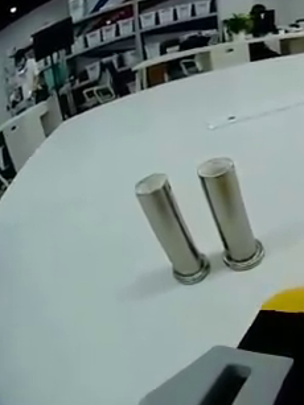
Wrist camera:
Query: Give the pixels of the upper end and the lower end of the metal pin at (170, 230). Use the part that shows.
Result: (147, 177) and (199, 281)
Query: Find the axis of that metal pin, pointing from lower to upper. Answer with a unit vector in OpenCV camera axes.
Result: (-0.38, -0.80, -0.47)
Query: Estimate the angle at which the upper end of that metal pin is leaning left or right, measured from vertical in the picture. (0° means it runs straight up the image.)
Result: 26 degrees left
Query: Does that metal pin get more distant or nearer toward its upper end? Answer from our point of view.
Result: nearer
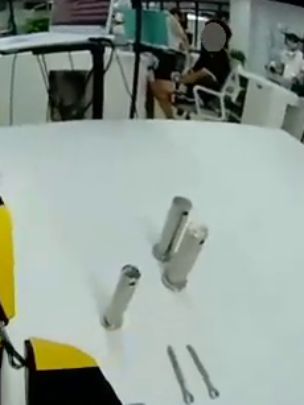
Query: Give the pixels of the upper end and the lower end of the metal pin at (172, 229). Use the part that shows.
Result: (184, 197) and (158, 260)
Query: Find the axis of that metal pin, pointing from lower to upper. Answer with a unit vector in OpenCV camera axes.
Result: (0.27, -0.80, -0.53)
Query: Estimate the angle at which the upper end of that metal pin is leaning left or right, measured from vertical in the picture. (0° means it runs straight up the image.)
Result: 23 degrees right
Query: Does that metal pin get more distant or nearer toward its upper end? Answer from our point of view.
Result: nearer
